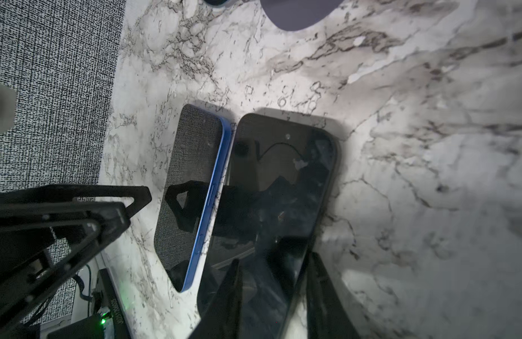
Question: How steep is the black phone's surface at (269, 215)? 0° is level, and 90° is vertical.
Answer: 1°

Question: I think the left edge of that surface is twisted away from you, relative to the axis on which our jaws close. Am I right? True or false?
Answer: True

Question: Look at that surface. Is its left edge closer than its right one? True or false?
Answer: False

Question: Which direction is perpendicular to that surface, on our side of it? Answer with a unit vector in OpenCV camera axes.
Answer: x=-0.63, y=-0.04, z=-0.78

